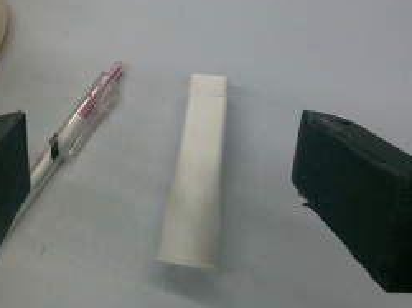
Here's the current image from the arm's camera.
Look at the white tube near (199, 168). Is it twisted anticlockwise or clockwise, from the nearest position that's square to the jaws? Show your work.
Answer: Ends: upper (209, 75); lower (188, 267)
Axis, lower to upper (right, down, forward): [0.11, -0.94, 0.32]
Fingers: [-0.20, -0.41, 0.89]
Result: clockwise
